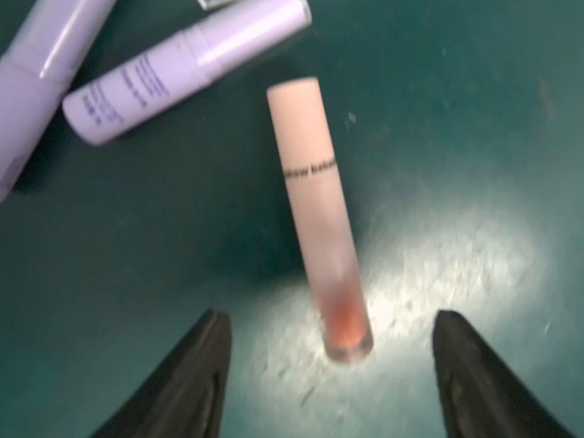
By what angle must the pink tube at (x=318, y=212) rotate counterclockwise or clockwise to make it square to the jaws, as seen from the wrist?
Turn it 14 deg clockwise.
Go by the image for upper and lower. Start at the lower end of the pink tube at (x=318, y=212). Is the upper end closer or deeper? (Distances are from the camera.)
Closer.
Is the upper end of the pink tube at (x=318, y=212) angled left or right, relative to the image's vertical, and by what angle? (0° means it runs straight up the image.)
13 deg left.
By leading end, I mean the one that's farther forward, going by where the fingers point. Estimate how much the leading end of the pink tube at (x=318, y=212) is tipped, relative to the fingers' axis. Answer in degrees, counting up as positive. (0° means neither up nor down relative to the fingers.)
68
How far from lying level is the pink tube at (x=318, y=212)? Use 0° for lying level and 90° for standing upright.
0 deg.
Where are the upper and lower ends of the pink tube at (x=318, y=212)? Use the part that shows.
(x=288, y=81) and (x=353, y=361)
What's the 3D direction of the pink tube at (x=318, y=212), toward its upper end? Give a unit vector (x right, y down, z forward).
(-0.25, -0.93, -0.25)
